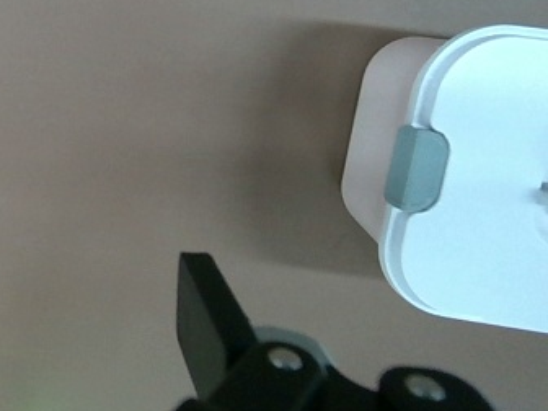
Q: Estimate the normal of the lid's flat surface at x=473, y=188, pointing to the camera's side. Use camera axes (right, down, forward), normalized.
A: (0.34, 0.35, -0.87)
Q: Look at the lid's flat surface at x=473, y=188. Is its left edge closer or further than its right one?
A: closer
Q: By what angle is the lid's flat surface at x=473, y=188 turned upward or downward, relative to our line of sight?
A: down by 21°
